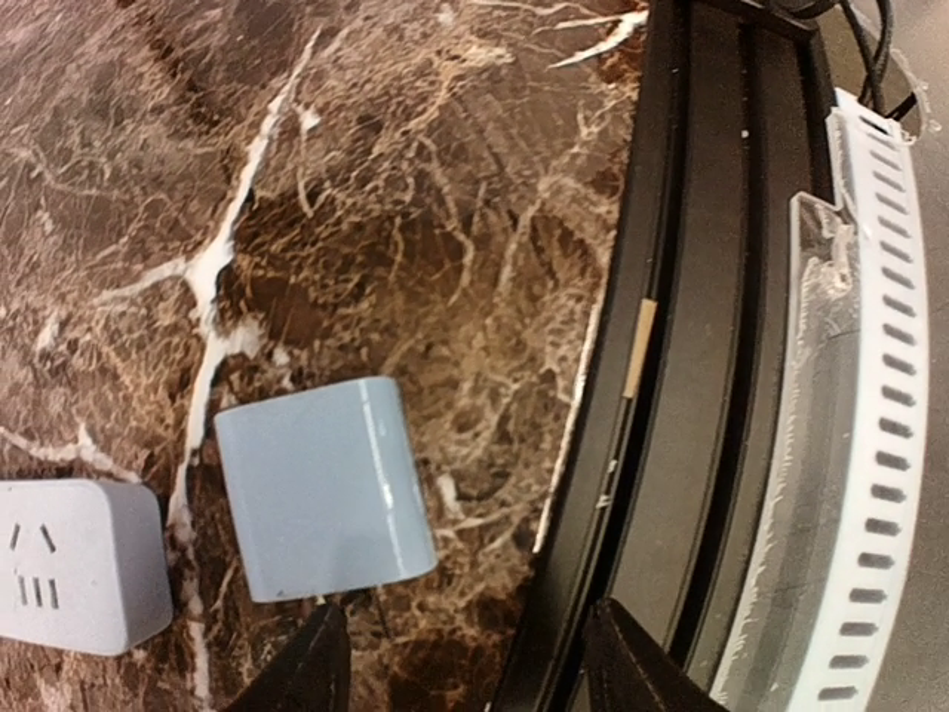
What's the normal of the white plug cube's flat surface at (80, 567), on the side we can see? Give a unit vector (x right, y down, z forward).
(0.04, -0.24, -0.97)
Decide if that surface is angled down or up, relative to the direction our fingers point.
up
